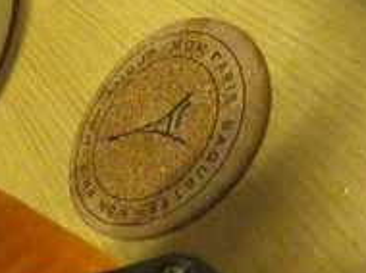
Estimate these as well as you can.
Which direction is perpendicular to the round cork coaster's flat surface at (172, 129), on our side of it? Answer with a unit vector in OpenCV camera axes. (-0.68, -0.29, -0.67)
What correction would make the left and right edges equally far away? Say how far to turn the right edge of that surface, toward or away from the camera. Turn it away from the camera by 47 degrees
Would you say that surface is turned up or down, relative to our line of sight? Up
